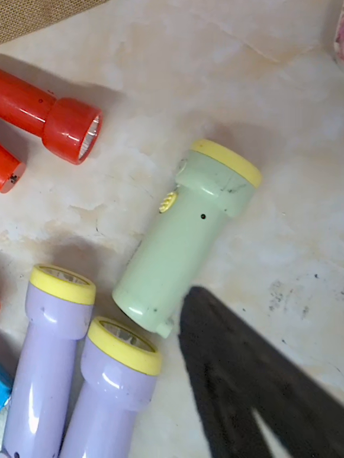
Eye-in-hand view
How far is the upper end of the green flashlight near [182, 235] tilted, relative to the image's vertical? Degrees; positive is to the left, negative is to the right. -31
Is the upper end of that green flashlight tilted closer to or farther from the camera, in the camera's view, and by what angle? 0 degrees
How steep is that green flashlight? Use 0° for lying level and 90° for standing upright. 5 degrees
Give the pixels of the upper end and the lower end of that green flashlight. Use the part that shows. [233, 151] and [132, 319]
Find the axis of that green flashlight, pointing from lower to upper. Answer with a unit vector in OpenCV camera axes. [0.55, -0.84, 0.00]
